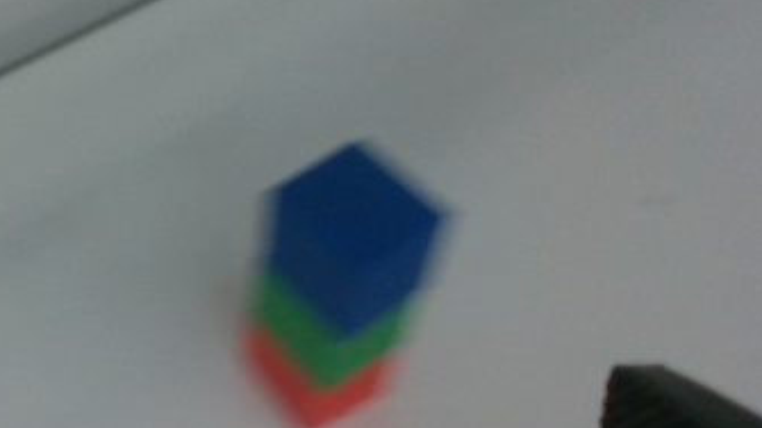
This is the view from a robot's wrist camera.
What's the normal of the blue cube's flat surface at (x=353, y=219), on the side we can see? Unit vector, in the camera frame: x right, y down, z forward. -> (0.16, -0.52, -0.84)
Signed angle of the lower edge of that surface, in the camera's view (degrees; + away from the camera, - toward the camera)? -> -31
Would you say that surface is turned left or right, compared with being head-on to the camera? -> right
